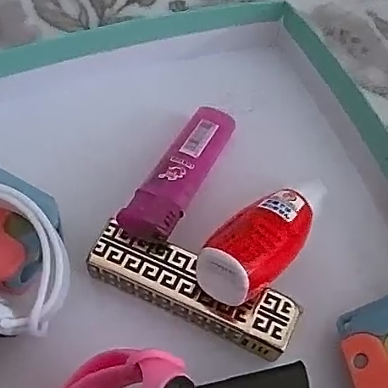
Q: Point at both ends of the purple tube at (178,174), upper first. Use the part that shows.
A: (220,109) and (135,238)
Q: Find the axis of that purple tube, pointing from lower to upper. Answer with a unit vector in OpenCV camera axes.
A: x=0.38, y=-0.61, z=0.69
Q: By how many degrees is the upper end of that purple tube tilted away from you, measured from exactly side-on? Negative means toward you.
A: 46
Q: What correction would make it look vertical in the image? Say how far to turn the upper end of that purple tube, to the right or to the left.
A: Turn it left by 34 degrees
